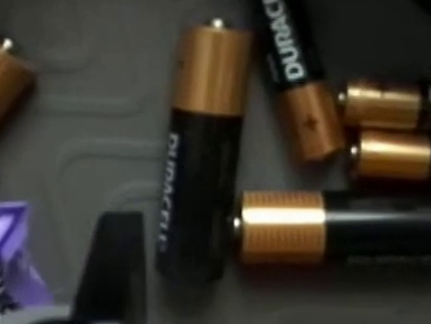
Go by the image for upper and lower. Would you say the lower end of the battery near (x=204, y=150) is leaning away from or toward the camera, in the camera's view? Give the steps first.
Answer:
Ends: lower (x=186, y=282); upper (x=221, y=20)
Axis, upper to lower (right, down, forward): [-0.13, 0.98, 0.17]
Result: Away
